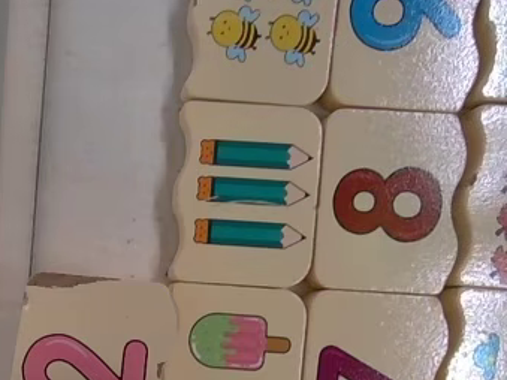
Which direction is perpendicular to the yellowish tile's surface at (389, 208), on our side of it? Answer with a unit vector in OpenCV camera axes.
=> [0.33, -0.21, -0.92]
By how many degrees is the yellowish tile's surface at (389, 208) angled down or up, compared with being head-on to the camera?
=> up by 11 degrees
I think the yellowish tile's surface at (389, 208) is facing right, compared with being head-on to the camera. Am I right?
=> yes
